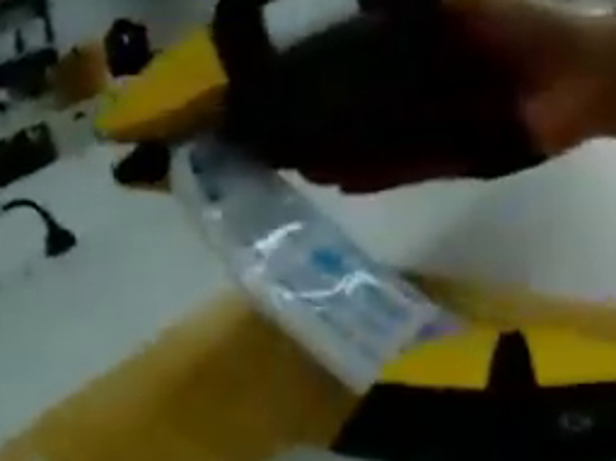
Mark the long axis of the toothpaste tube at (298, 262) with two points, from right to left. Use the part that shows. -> (423, 368) and (186, 144)
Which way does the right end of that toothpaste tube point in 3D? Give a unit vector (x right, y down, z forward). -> [0.71, 0.65, -0.27]
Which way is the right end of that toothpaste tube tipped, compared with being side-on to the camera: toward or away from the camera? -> Toward.
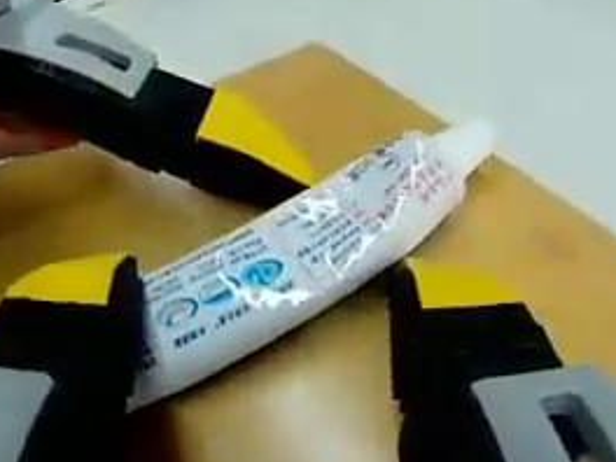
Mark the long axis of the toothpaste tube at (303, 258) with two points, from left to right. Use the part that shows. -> (107, 369) and (485, 122)
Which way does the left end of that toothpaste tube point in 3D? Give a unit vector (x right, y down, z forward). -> [-0.81, 0.54, -0.24]
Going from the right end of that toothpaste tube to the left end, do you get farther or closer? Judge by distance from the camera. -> Closer.
